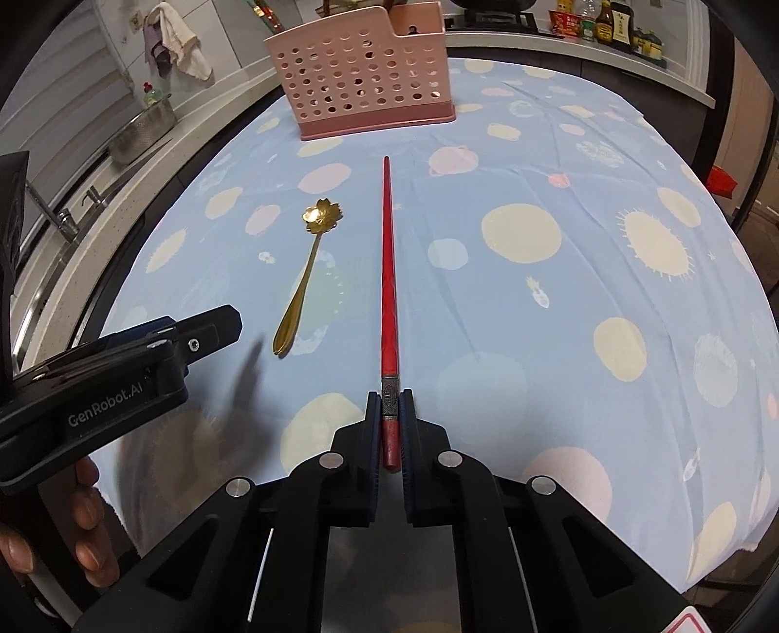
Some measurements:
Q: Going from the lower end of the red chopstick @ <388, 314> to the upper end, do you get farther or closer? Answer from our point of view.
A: farther
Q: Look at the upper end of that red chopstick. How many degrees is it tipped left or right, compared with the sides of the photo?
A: 1 degree left
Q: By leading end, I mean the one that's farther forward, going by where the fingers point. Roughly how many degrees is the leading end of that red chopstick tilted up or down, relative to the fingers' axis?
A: 42 degrees up
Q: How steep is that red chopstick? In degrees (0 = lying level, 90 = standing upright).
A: 3 degrees
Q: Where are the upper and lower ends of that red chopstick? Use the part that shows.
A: <386, 157> and <391, 472>
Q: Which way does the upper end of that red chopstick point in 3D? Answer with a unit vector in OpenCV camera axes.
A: x=-0.01, y=-0.82, z=0.57
